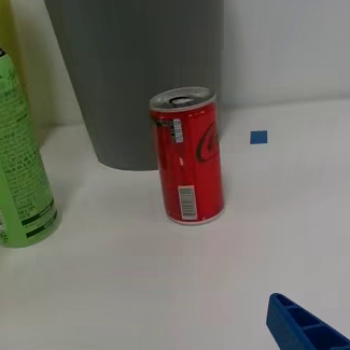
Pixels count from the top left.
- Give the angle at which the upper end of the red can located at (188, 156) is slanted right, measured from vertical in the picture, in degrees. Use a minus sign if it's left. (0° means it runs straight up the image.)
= -4
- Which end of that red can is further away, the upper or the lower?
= the lower end
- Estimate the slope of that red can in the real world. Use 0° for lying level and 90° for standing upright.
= 87°
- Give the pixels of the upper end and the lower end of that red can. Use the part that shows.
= (184, 87) and (192, 223)
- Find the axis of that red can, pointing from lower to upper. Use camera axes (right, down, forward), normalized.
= (-0.07, -0.90, -0.44)
